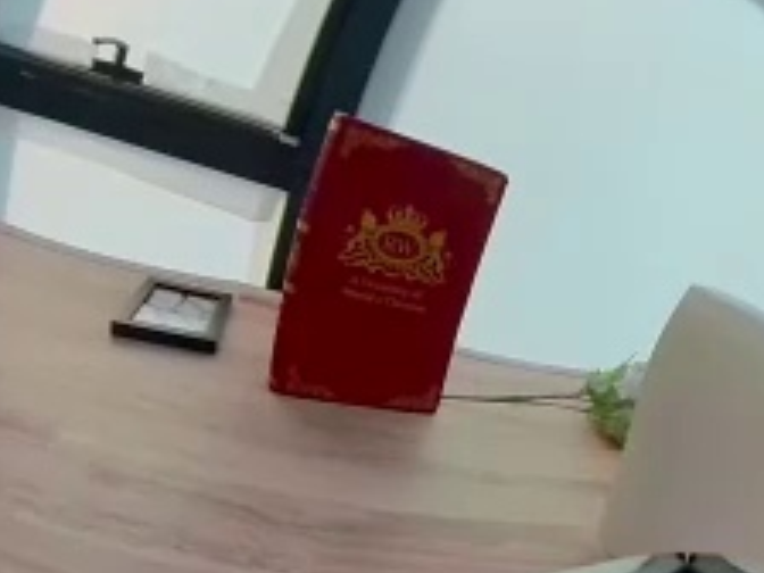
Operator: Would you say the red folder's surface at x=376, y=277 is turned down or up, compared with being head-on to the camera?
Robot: down
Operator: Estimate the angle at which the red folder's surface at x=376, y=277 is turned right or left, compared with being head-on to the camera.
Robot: right by 2°
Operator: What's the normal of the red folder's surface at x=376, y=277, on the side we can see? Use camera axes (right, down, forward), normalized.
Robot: (0.05, 0.27, -0.96)
